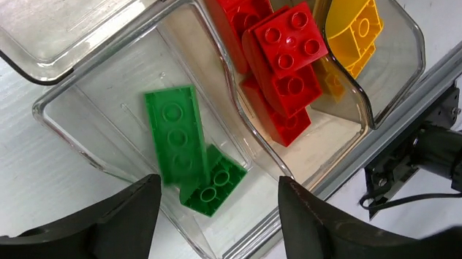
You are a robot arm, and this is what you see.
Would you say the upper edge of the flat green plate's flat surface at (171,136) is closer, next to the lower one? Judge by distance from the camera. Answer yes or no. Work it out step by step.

Normal (right, down, forward): [0.13, 0.16, -0.98]
Result: yes

